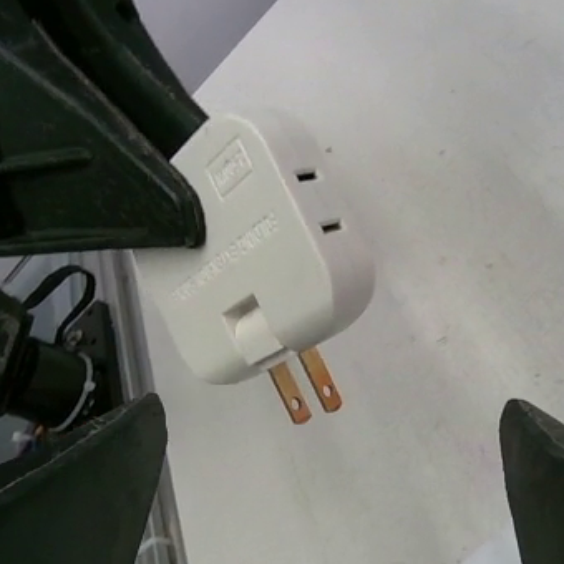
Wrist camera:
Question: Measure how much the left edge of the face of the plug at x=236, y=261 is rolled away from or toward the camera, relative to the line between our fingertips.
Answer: 35° away.

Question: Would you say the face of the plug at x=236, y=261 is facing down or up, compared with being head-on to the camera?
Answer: Down.

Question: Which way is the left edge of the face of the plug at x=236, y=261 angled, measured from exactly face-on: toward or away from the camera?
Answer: Away.

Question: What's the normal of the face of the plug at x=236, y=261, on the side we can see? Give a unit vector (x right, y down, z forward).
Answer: x=-0.66, y=0.22, z=-0.72

